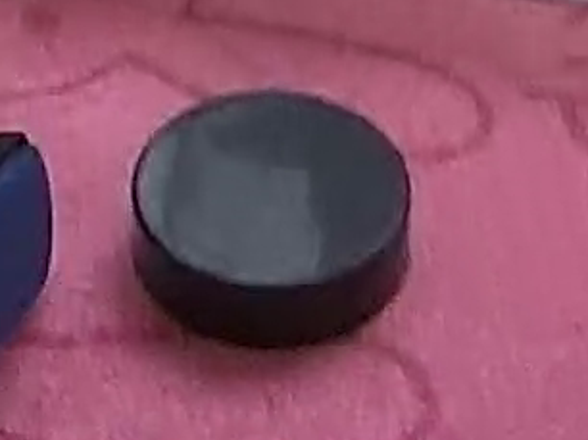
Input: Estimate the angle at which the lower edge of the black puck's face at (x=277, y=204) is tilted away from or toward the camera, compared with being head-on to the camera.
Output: 43° toward
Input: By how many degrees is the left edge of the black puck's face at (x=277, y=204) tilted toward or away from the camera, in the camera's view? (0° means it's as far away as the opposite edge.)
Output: 0°
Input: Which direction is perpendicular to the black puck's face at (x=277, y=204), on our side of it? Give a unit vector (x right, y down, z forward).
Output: x=0.01, y=-0.67, z=-0.74
